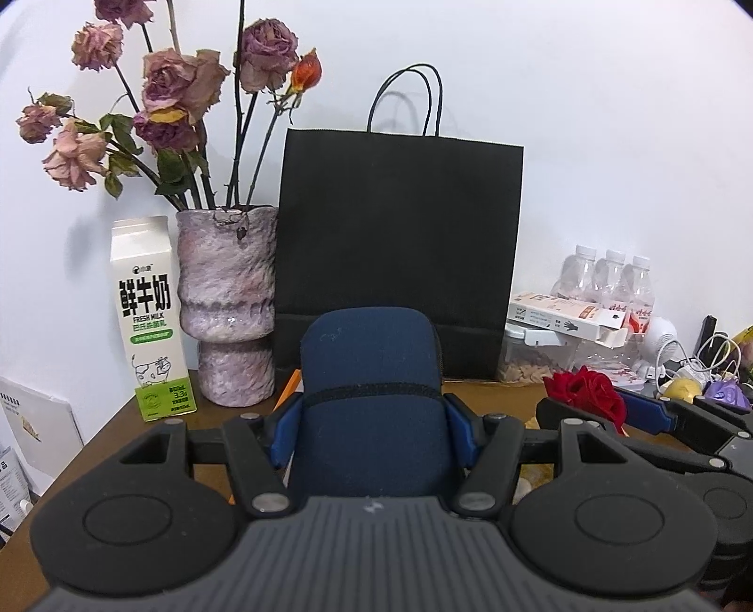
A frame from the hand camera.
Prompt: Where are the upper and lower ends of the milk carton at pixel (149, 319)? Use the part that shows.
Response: (137, 218) and (172, 418)

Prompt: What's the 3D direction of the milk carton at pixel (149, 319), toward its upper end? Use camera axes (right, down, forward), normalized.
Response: [0.00, -0.96, -0.27]

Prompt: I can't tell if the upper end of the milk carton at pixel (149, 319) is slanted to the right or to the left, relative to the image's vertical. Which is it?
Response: Left

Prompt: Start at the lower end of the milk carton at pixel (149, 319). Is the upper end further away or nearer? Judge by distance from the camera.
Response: Nearer

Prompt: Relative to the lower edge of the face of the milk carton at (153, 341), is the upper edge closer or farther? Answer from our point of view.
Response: Closer

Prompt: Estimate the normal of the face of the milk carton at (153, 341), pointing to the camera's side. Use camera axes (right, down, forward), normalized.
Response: [0.59, 0.25, -0.77]

